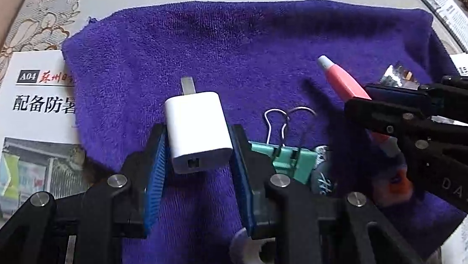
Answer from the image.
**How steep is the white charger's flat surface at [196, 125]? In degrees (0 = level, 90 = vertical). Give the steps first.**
Normal (right, down, forward): x=0.16, y=-0.35, z=-0.92
Up: x=0.17, y=-0.38, z=-0.91
Result: 2°.

